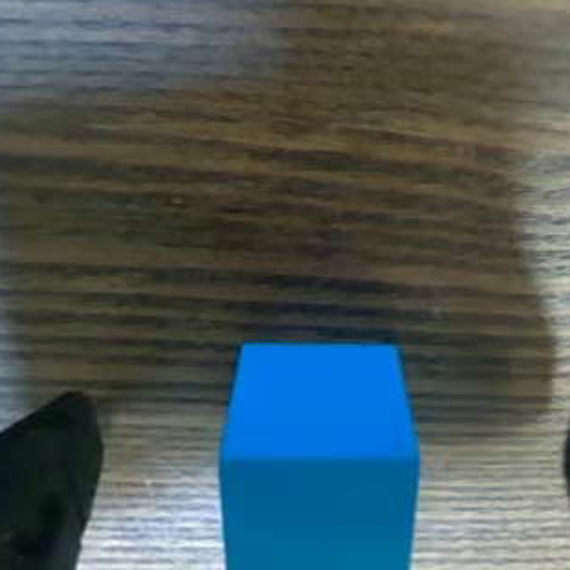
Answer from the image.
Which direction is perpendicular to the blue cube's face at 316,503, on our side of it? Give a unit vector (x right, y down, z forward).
x=-0.04, y=0.41, z=-0.91
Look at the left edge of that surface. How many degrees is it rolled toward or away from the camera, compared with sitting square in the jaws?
3 deg toward the camera.
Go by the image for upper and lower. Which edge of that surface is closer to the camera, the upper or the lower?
The upper edge.
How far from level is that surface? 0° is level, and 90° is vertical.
1 deg.
